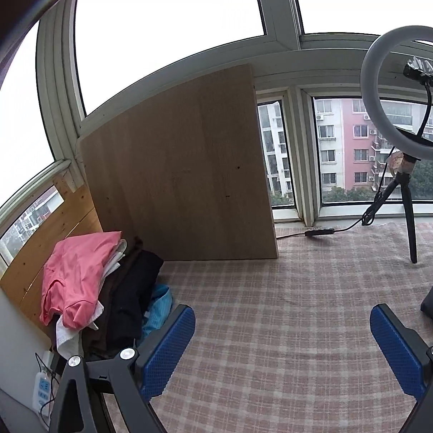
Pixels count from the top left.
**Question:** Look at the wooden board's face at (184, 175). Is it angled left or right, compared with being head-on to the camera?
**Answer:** Left.

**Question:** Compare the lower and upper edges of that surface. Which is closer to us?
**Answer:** Upper.

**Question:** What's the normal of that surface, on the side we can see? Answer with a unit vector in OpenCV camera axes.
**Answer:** x=-0.37, y=0.38, z=-0.85

